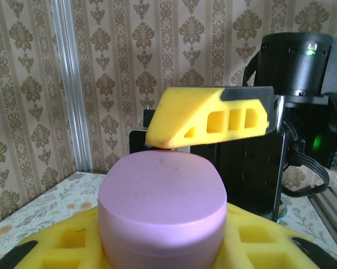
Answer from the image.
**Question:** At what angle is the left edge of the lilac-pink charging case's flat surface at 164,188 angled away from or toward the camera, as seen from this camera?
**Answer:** 5° toward the camera.

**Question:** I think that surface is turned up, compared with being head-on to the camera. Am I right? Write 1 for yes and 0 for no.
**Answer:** 1

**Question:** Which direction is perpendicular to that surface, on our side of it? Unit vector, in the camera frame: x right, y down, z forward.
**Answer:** x=0.06, y=-0.90, z=-0.44

